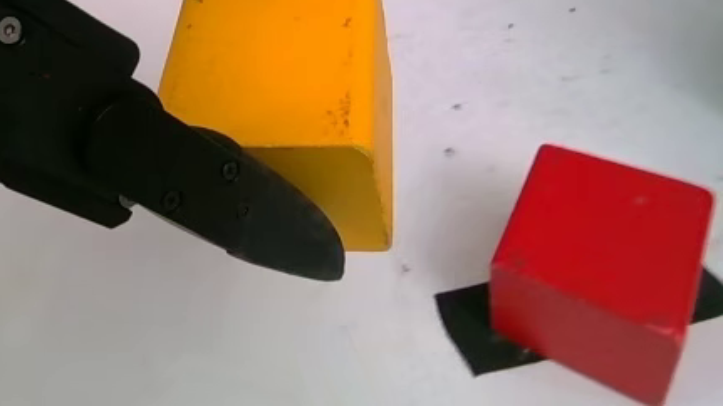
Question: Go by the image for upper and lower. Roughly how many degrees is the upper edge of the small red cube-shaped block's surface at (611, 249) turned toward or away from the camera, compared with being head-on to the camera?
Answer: Away by 25 deg.

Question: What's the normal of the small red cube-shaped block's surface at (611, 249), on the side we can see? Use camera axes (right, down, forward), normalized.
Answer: [-0.20, -0.45, -0.87]

